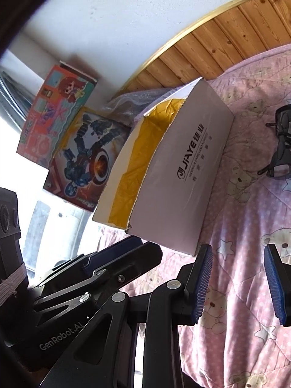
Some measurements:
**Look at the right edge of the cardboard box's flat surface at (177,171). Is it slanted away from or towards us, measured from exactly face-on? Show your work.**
Normal (right, down, forward): [0.49, -0.04, -0.87]
Result: away

